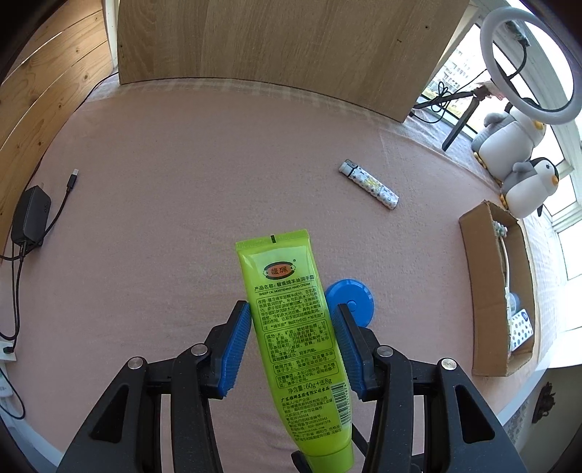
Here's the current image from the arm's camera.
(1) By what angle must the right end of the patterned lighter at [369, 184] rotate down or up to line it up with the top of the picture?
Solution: turn it up by 38 deg
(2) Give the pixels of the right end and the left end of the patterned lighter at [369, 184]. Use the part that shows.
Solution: [396, 206] and [341, 163]
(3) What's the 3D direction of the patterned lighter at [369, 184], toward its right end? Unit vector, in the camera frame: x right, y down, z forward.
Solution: (0.81, 0.59, -0.04)
